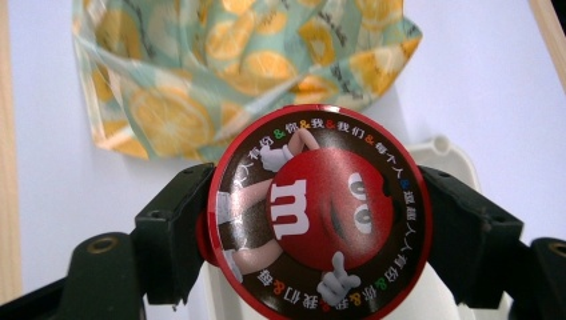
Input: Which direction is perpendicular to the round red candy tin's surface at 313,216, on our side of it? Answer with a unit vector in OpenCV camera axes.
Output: [0.05, -0.15, -0.99]
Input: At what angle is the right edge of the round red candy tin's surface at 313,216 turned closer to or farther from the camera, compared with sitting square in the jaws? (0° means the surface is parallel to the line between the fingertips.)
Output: 2° farther from the camera.
